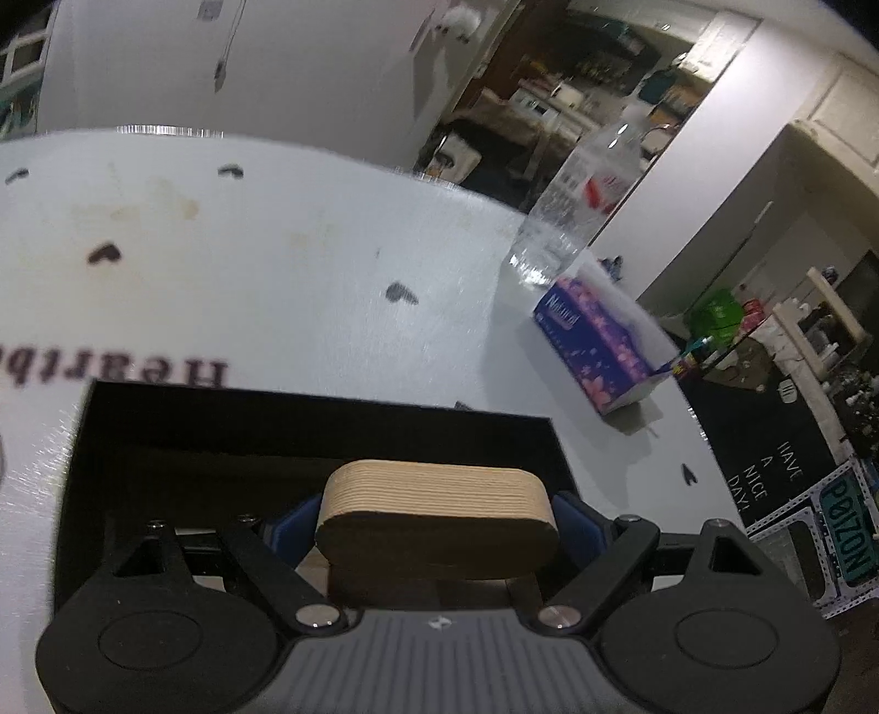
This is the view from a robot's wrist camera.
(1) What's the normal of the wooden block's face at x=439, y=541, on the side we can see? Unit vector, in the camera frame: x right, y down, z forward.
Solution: [0.06, 0.51, -0.86]
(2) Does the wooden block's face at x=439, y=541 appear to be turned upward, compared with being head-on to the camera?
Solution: No.
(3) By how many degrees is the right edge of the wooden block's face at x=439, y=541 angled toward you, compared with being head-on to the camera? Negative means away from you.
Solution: -6
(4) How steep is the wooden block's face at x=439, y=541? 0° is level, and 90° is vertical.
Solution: 76 degrees.
